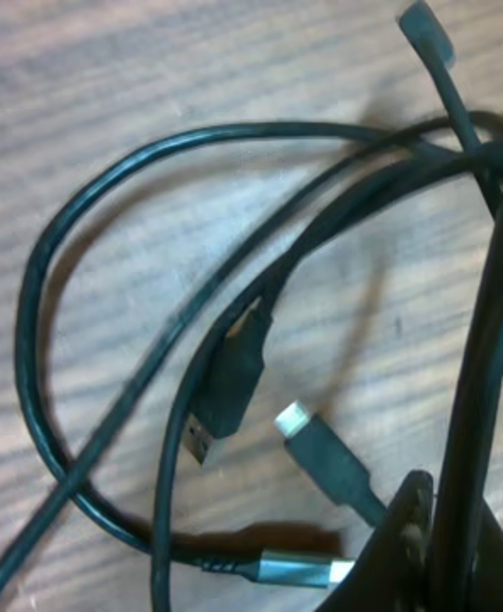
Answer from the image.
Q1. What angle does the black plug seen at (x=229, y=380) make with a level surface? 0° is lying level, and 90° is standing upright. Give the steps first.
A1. Ends: lower (x=192, y=460); upper (x=264, y=305)
Axis, upper to lower (right, down, forward): (-0.40, 0.91, 0.01)
Up: (-0.03, -0.09, -1.00)
Result: 5 degrees

